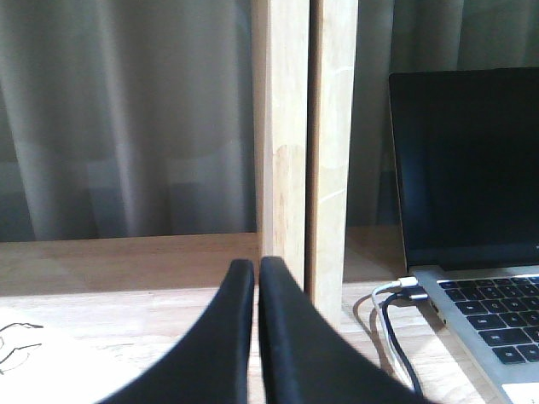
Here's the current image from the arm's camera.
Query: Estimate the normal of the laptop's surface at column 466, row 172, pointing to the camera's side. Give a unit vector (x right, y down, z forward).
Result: x=0.07, y=-0.05, z=-1.00
